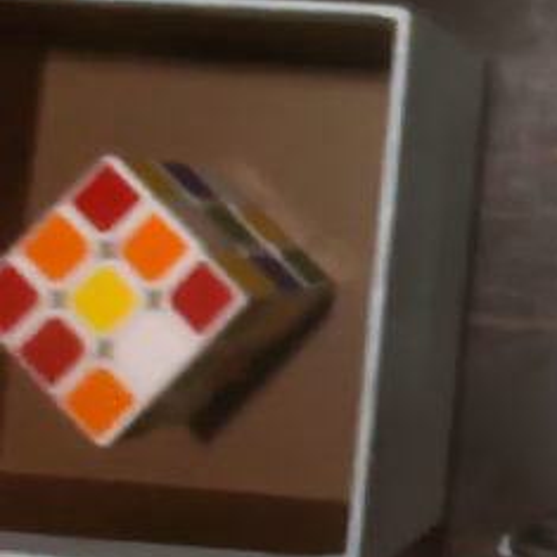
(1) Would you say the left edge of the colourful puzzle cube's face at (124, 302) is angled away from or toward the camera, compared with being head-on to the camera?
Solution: away
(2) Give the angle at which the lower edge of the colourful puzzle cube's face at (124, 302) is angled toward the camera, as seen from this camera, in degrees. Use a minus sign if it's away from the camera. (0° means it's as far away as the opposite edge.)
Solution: -3
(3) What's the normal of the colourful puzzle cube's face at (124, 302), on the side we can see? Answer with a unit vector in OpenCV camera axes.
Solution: x=-0.42, y=0.04, z=-0.91
